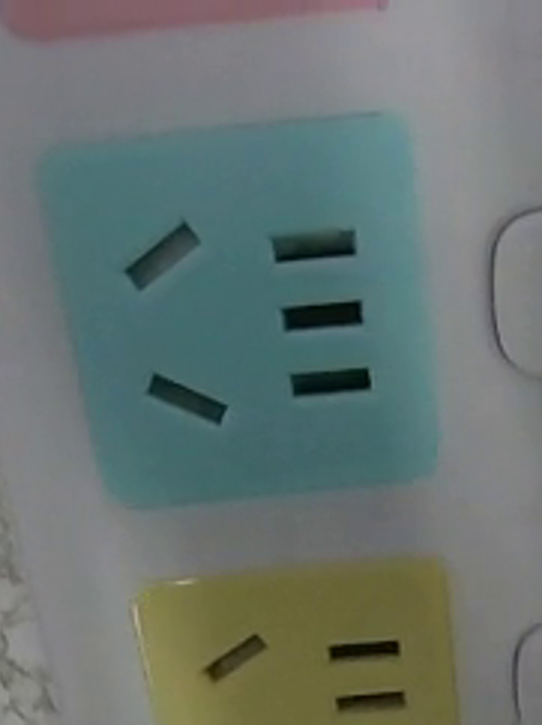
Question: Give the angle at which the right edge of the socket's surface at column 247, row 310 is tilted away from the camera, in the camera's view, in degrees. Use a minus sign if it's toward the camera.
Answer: -6

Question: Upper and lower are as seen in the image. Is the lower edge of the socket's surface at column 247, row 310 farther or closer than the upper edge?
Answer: farther

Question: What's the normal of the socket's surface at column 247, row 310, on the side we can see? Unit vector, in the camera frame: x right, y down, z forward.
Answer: x=-0.09, y=0.19, z=-0.98

